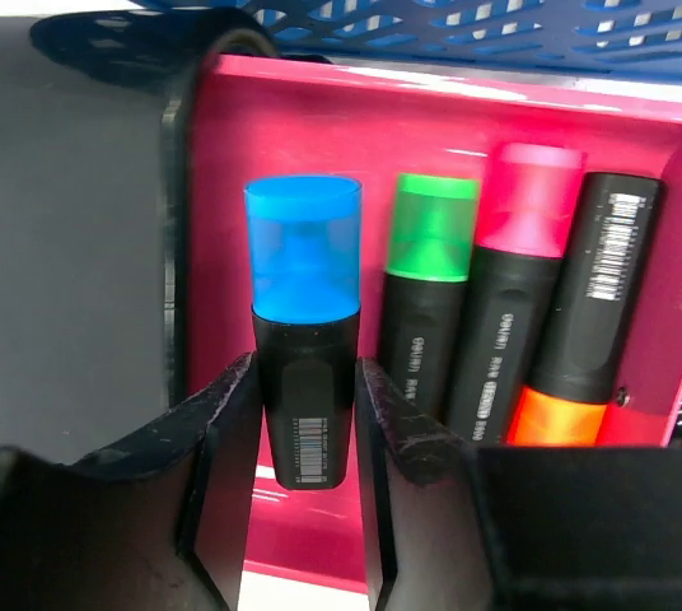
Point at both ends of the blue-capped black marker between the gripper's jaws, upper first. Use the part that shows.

(308, 176) and (306, 488)

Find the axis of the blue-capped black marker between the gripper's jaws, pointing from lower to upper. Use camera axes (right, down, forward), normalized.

[0.04, -0.84, -0.54]

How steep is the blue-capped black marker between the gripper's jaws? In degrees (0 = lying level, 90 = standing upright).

18°.

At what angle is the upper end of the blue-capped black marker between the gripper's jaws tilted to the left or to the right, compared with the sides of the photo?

0°.

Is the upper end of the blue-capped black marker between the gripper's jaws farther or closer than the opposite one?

Closer.

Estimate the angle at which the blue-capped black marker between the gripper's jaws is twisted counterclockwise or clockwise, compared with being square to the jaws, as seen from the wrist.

CW by 2°.

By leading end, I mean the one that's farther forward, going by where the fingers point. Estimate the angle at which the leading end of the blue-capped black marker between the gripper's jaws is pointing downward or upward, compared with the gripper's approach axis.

Up by 72°.

